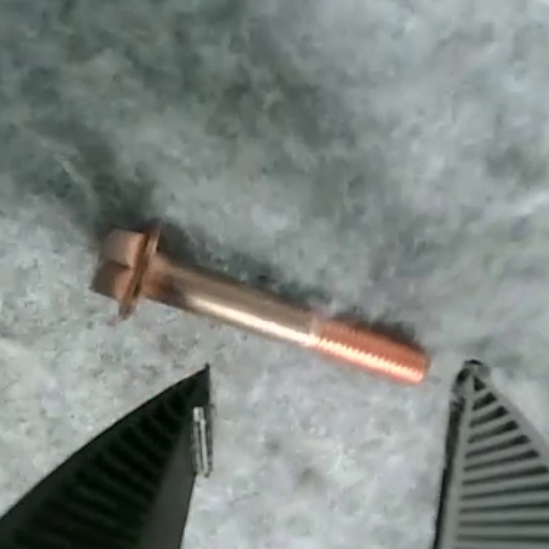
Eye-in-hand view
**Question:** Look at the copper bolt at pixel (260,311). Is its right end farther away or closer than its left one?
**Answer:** farther away

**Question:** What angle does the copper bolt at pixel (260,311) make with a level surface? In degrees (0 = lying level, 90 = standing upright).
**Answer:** 4 degrees

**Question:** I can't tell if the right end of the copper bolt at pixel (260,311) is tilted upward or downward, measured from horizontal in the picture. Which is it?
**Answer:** down

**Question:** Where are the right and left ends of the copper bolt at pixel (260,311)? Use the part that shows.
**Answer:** (427,370) and (98,254)

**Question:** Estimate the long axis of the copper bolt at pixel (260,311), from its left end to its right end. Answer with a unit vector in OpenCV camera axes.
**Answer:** (0.90, 0.33, 0.29)

